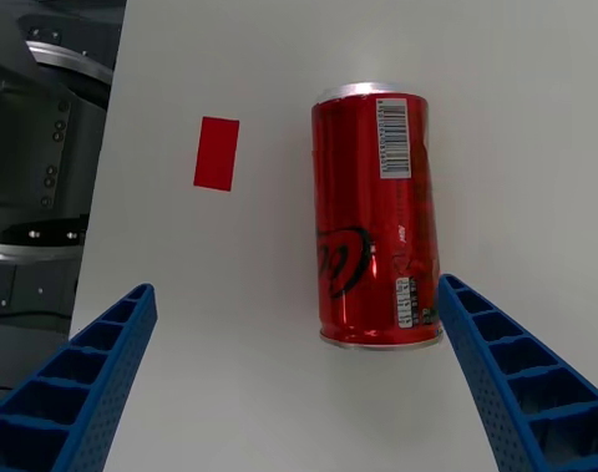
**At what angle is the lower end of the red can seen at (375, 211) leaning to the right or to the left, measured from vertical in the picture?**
Right by 1 degree.

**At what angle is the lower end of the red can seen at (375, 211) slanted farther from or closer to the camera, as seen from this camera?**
0 degrees.

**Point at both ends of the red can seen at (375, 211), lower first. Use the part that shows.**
(378, 348) and (373, 82)

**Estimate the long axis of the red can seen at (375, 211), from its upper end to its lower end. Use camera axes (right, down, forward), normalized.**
[0.00, 1.00, 0.04]

